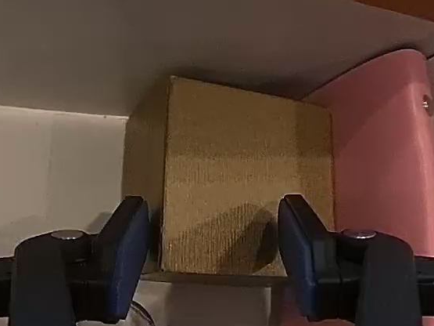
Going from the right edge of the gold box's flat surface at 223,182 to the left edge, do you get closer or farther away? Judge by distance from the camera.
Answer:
Closer
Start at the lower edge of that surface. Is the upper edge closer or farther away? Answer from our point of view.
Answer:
Farther away
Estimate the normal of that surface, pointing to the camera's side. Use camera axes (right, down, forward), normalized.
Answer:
(0.39, -0.23, -0.89)
